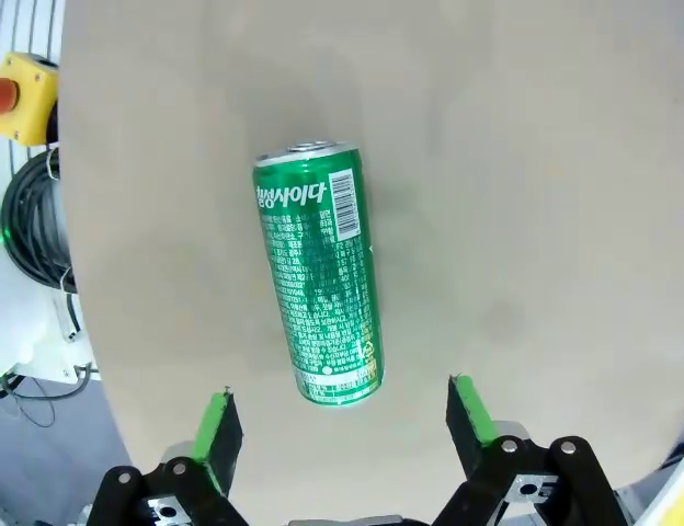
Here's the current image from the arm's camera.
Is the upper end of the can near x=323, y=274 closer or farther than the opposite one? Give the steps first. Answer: Ends: upper x=301, y=144; lower x=347, y=405
Axis, lower to upper (right, down, forward): [-0.15, -0.93, -0.34]
Result: Closer.
